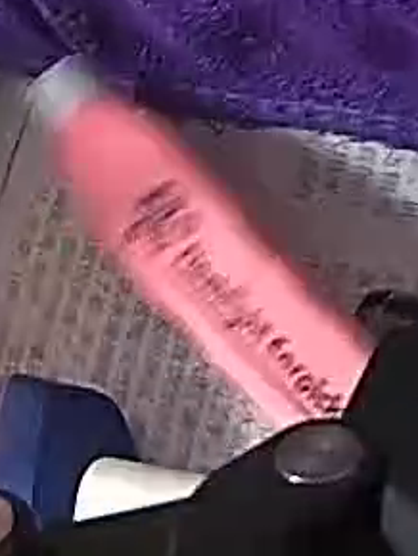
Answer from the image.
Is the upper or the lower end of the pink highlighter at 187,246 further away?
upper
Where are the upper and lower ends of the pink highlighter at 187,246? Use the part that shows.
47,69 and 339,412
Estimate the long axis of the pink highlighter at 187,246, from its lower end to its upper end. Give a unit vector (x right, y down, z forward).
[-0.50, -0.57, 0.65]
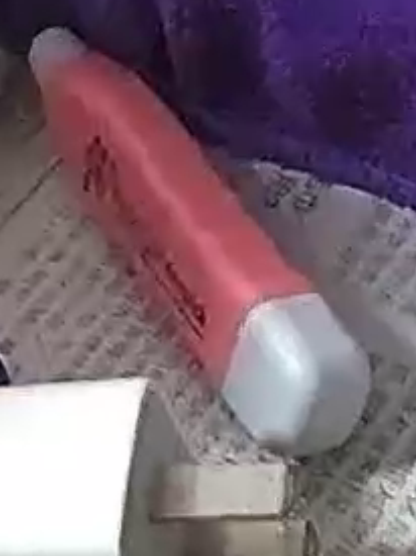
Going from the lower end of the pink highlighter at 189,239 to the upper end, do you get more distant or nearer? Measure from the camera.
more distant
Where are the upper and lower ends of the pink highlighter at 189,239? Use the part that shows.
45,32 and 339,444
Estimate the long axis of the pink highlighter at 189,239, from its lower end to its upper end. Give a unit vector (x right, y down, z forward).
[-0.45, -0.62, 0.64]
